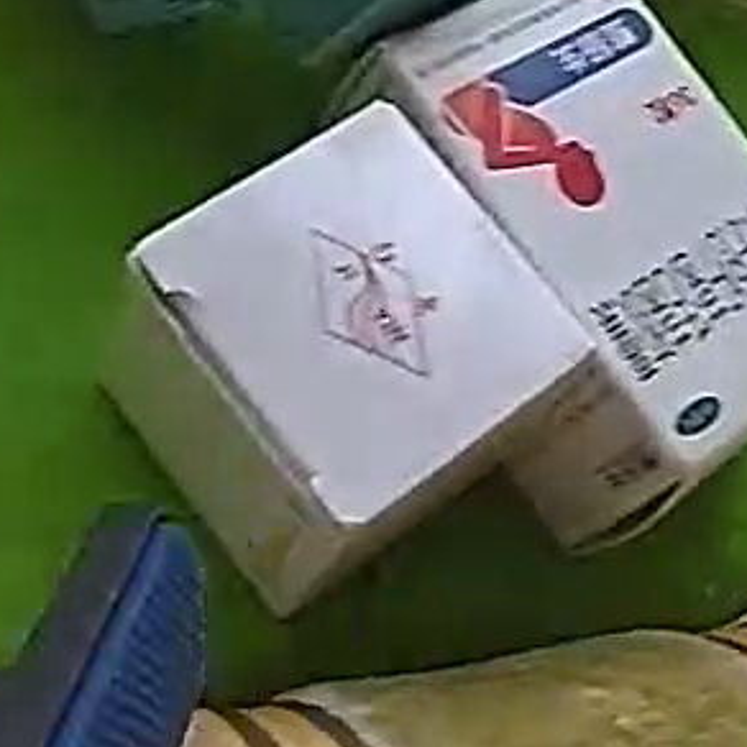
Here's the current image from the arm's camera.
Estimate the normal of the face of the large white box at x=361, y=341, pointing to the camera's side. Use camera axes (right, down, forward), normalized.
x=0.24, y=-0.37, z=-0.90
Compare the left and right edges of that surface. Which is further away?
right
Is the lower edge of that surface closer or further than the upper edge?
closer
